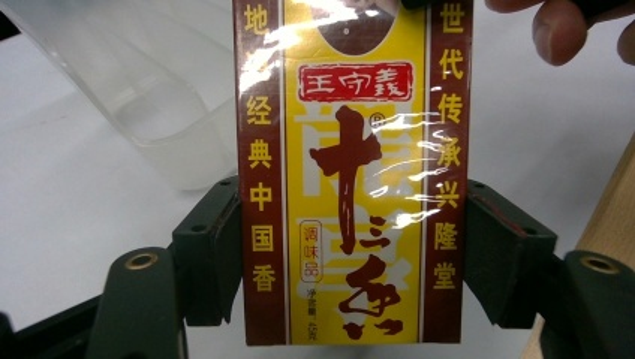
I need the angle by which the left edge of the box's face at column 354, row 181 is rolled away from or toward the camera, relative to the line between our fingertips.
Away by 1 deg.
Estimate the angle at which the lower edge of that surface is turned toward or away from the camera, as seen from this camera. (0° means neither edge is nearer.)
Away by 5 deg.
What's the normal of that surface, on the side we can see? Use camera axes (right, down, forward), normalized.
[-0.01, 0.08, -1.00]
